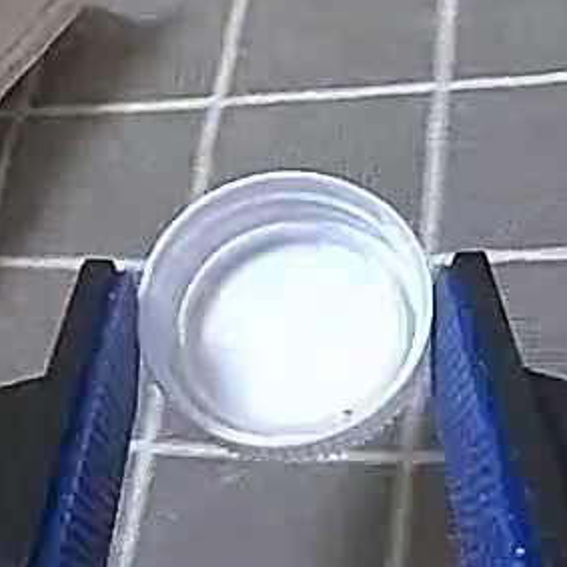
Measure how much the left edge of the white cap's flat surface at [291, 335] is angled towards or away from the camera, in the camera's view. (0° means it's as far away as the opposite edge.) 10° away from the camera
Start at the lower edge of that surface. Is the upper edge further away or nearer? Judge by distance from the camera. further away
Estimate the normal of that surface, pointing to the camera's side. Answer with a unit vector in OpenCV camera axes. x=-0.18, y=-0.18, z=-0.97
